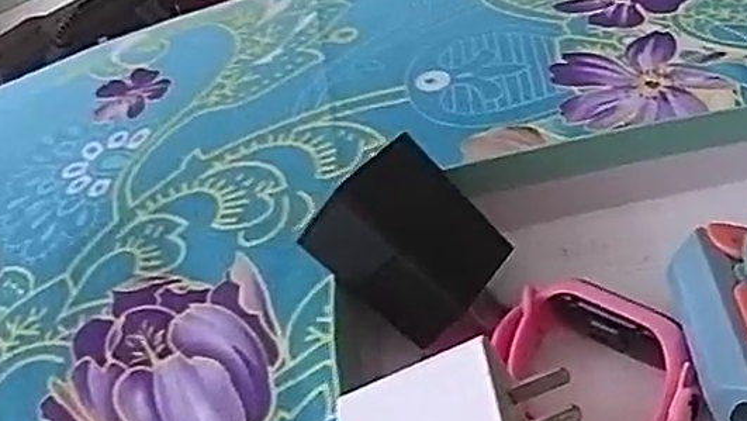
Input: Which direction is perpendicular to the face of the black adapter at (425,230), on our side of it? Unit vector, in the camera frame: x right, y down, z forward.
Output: x=0.49, y=-0.51, z=-0.71
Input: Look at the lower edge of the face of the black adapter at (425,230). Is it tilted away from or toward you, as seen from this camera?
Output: Toward me
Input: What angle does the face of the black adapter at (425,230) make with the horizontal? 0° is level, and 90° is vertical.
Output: 45°
